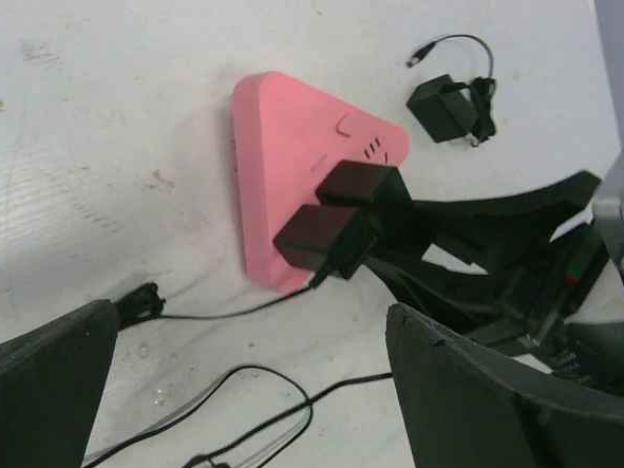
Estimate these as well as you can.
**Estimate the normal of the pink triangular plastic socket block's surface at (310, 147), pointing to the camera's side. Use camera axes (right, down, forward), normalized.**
[0.63, 0.10, -0.77]

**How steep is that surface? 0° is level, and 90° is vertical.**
9 deg

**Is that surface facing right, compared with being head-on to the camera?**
Yes

